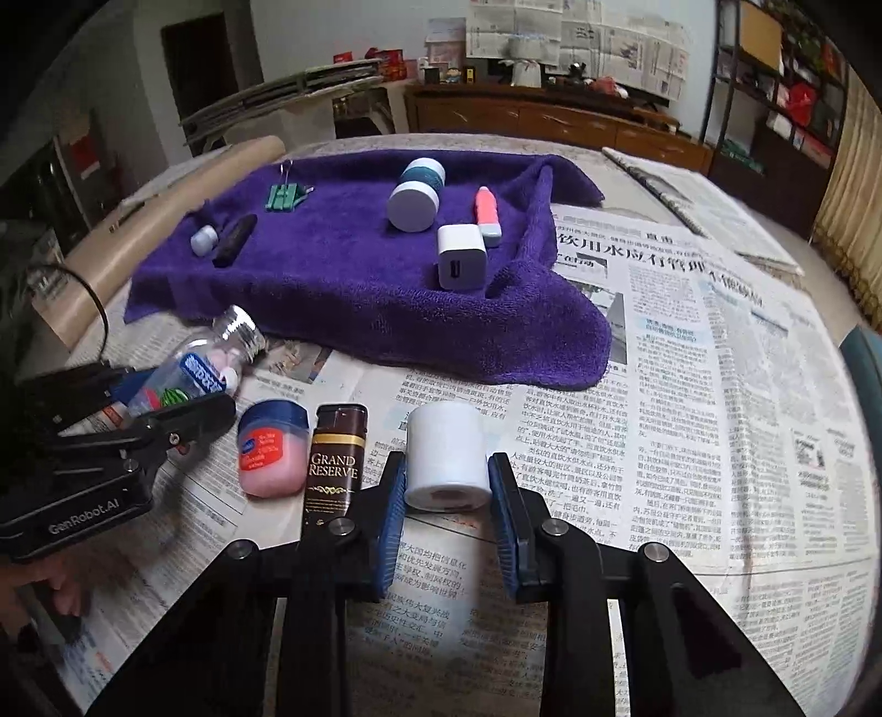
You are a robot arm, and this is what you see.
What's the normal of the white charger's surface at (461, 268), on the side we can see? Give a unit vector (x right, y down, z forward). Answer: x=-0.03, y=0.74, z=-0.67
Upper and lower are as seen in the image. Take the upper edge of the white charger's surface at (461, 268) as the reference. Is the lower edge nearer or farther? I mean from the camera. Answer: farther
